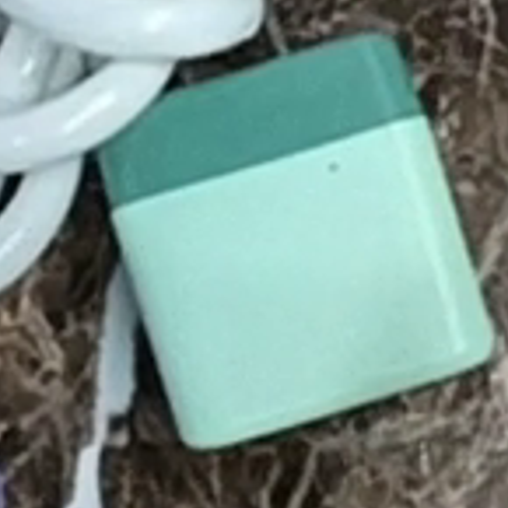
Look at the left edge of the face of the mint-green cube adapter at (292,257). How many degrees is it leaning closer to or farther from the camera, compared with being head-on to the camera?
Closer by 3 degrees.
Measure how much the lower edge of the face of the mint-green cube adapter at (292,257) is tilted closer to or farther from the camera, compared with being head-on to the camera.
Closer by 2 degrees.
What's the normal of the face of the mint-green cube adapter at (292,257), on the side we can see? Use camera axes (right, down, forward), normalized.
(0.01, -0.04, -1.00)
